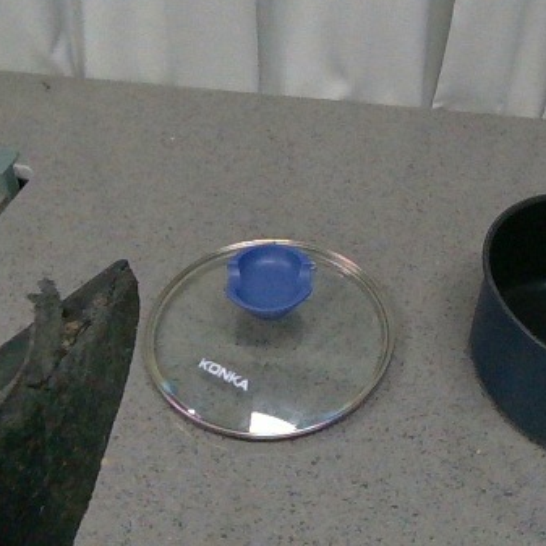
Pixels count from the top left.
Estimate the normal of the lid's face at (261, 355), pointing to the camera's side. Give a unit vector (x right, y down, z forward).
x=0.00, y=-0.73, z=-0.68

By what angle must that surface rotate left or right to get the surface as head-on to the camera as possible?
Turn it right by 1°.

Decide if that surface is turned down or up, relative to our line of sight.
Up.

